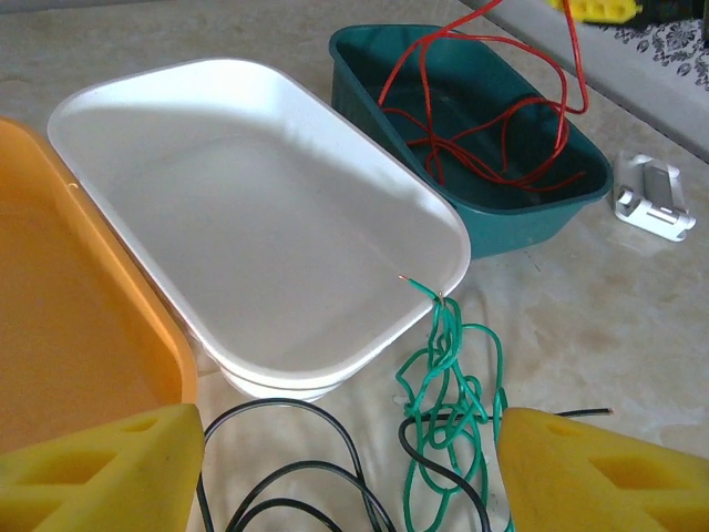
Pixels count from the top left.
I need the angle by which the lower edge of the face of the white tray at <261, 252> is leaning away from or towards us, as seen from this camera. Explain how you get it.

Normal (right, down, forward): x=0.19, y=-0.59, z=-0.78
Result: 38 deg towards.

